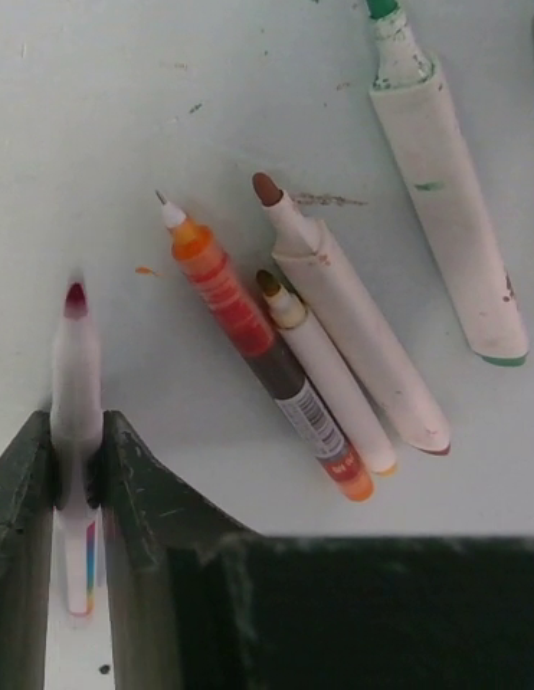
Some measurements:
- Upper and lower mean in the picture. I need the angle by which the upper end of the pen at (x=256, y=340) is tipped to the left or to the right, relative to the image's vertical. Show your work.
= Ends: upper (x=155, y=194); lower (x=365, y=499)
Result: 35° left
